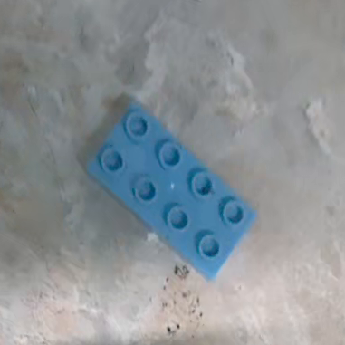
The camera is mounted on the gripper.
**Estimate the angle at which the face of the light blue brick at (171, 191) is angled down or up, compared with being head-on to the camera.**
Up by 14 deg

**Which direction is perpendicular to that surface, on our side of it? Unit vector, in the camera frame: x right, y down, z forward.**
x=0.06, y=-0.26, z=-0.96

